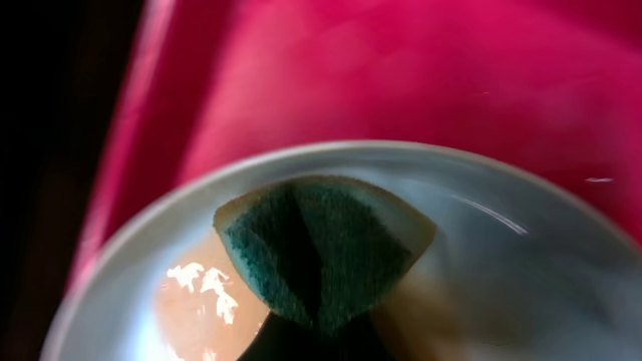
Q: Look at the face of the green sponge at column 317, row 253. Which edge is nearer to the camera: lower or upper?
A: lower
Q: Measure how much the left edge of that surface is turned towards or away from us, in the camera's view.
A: 7° towards
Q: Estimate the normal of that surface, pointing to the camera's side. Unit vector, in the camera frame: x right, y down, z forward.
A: (0.12, -0.42, -0.90)
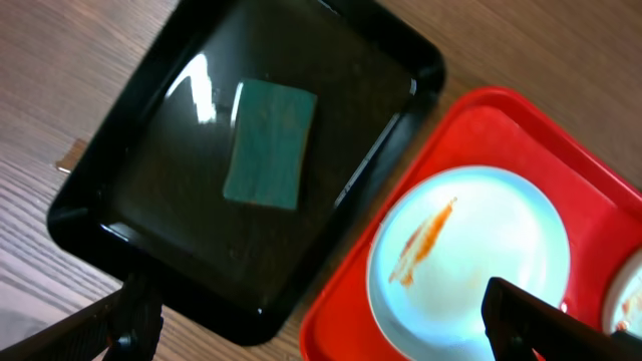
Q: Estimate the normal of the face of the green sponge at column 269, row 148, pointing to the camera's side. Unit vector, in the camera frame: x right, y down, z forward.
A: (0.06, 0.12, -0.99)
